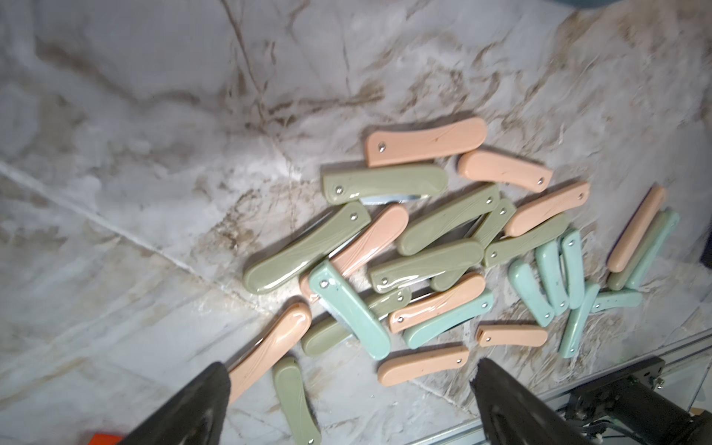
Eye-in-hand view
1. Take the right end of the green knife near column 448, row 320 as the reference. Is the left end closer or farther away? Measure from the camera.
closer
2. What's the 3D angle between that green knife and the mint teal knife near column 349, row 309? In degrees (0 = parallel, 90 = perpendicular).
68°
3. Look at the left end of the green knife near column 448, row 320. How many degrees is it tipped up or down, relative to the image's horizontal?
down by 26°
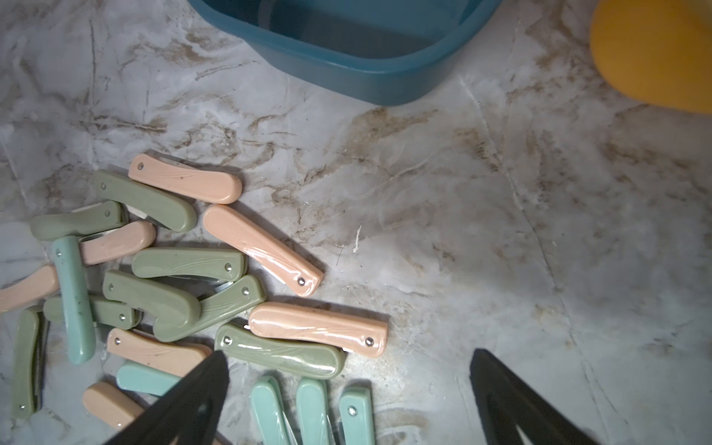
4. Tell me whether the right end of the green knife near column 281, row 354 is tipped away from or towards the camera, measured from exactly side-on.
towards
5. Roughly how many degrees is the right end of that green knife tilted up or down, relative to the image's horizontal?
down by 13°
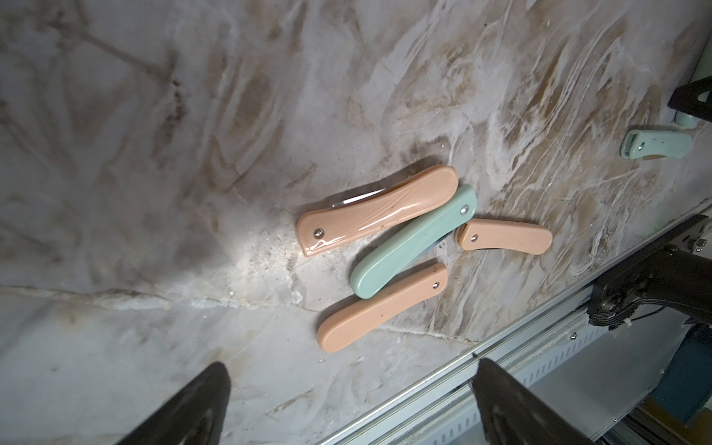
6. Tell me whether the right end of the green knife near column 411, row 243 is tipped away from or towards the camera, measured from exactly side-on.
away
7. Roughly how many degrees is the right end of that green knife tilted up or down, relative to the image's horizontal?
up by 38°
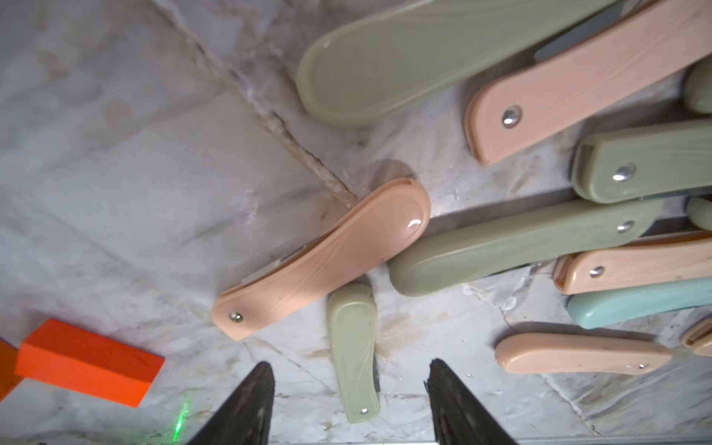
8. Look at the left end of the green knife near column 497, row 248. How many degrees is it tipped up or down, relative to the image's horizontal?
down by 14°
